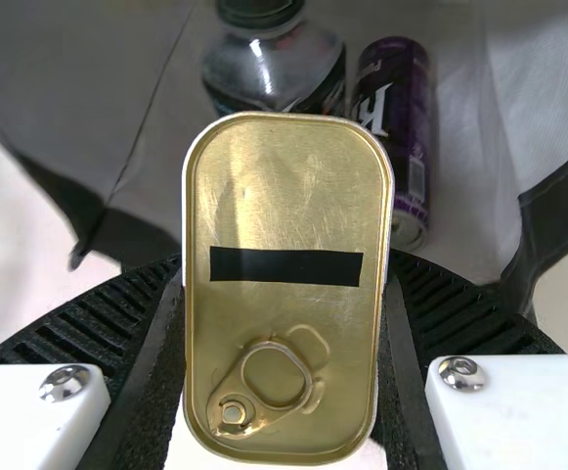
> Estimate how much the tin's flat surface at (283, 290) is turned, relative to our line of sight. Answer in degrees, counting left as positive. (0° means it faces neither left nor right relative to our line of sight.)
3
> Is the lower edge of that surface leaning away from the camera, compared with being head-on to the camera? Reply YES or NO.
YES
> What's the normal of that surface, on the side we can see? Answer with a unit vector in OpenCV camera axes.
(-0.06, 0.07, -1.00)
